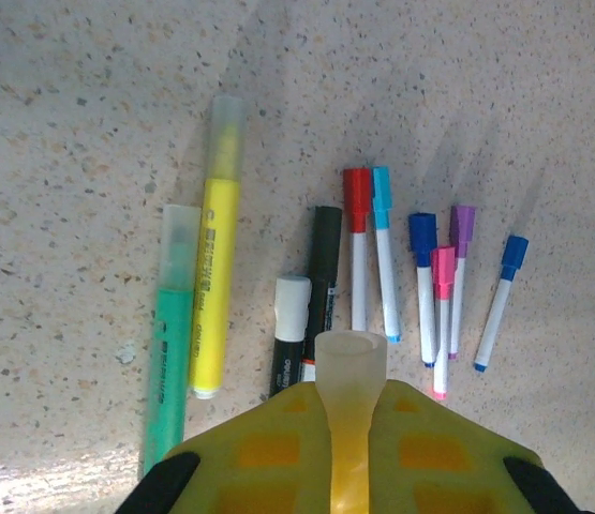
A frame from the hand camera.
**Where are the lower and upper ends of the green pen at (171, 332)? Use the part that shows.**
(162, 472) and (180, 206)

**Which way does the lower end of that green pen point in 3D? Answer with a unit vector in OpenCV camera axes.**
(-0.09, 0.99, 0.08)

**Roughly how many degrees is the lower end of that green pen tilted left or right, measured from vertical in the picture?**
4° left

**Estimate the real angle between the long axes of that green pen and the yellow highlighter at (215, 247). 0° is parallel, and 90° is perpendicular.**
1°

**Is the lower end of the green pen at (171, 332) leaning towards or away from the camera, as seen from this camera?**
Away from the camera

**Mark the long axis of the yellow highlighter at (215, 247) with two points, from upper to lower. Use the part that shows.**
(231, 96) and (201, 398)

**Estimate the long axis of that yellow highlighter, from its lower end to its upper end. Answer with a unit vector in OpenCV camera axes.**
(0.11, -0.99, -0.08)

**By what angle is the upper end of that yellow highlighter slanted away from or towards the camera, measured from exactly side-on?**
5° towards the camera

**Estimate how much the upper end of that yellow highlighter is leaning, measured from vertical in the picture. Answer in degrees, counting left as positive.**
-6

